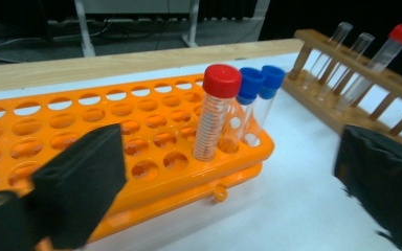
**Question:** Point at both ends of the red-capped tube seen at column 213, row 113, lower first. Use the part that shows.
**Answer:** column 200, row 160 and column 227, row 64

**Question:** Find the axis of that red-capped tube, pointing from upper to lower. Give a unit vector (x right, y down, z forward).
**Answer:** (-0.16, 0.68, 0.72)

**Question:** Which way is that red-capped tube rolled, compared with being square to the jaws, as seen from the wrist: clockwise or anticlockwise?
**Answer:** clockwise

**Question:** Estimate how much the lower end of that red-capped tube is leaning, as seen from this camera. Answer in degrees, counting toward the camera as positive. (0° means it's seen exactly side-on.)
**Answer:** -44

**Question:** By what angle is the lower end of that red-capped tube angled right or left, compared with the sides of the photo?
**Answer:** left by 16 degrees

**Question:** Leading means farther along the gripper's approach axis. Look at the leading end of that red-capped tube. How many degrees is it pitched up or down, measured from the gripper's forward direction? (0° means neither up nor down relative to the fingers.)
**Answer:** down by 61 degrees

